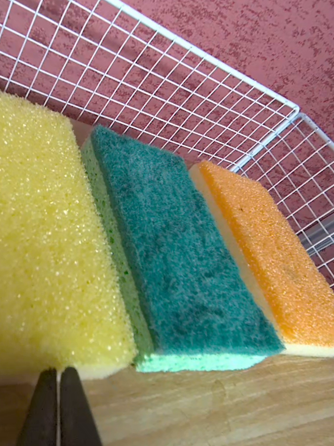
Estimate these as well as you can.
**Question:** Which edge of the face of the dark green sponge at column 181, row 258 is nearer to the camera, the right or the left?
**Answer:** The left edge.

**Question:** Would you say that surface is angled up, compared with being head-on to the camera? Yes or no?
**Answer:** Yes.

